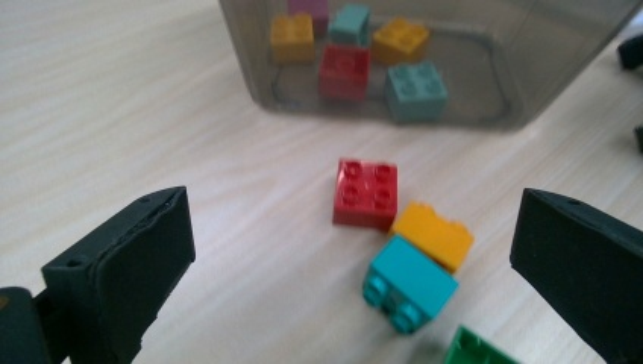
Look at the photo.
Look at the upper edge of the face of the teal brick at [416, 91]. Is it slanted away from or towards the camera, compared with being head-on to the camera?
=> towards
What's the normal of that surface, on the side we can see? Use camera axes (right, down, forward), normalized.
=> x=-0.14, y=0.88, z=-0.45
